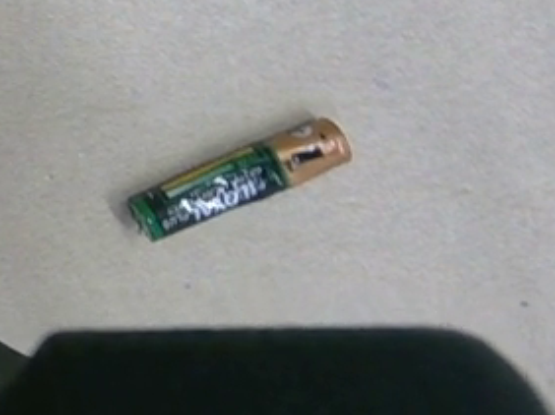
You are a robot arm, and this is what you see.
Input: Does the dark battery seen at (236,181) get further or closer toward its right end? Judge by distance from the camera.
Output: further
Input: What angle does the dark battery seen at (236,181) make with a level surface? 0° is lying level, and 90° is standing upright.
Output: 0 degrees
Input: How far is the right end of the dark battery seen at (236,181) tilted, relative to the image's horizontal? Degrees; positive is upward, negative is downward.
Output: 22
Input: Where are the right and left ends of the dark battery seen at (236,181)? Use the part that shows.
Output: (345,137) and (135,221)
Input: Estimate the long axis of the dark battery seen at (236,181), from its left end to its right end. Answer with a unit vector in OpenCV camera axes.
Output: x=0.87, y=-0.41, z=0.28
